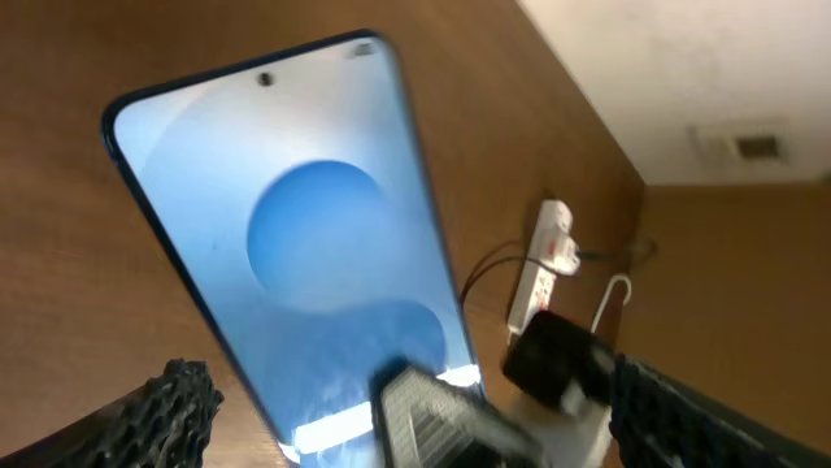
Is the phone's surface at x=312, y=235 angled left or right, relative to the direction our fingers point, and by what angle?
right by 28 degrees
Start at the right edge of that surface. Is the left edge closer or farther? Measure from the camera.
closer
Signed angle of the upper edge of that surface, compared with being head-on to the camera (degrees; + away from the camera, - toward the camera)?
-16
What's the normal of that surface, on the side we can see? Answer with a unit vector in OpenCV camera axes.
[0.46, 0.26, -0.85]
